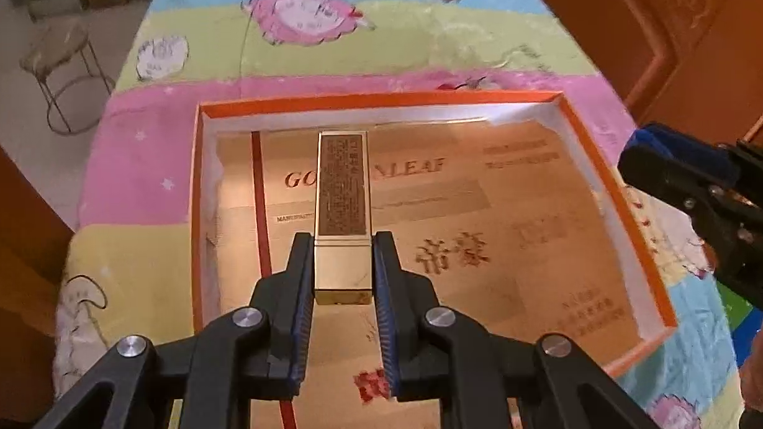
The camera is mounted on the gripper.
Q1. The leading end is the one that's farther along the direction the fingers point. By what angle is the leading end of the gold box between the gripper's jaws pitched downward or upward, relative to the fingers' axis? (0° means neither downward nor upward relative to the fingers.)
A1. Upward by 40°.

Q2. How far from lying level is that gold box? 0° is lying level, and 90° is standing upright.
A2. 5°.

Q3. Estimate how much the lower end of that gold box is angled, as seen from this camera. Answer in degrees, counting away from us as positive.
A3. -25

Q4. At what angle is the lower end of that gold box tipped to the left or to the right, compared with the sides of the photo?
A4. 0°.

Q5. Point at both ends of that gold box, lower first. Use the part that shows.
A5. <343, 304> and <343, 131>

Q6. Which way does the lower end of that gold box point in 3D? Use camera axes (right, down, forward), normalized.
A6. [0.05, 0.91, -0.41]

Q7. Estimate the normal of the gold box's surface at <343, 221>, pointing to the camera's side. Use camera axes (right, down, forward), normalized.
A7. [0.09, -0.41, -0.91]

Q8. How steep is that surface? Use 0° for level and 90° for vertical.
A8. 8°.

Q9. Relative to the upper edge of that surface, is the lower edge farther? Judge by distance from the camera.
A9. No.

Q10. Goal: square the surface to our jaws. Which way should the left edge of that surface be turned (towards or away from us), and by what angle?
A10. Turn it towards us by 1°.

